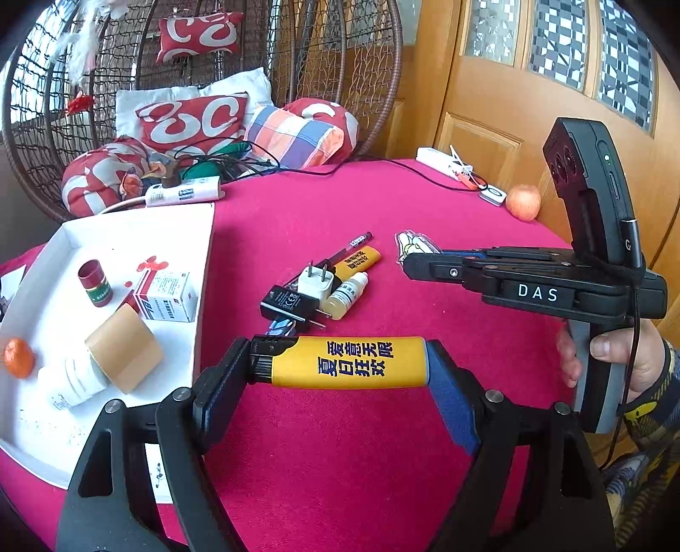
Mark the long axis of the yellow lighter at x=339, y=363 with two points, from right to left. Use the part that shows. x=429, y=361 and x=249, y=358
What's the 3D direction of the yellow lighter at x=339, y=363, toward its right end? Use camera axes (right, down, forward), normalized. (1.00, 0.02, 0.00)
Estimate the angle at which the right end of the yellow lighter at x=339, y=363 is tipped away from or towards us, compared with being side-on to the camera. 0 degrees
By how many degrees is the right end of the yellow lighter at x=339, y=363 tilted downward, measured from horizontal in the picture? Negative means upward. 1
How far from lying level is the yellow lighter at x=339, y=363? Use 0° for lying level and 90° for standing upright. 7 degrees
